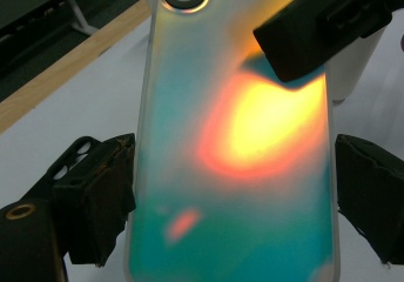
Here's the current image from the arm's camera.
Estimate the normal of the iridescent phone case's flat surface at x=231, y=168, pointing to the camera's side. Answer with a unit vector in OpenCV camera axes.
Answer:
(-0.04, -0.21, -0.98)
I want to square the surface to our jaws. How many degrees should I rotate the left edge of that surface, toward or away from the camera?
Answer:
0°
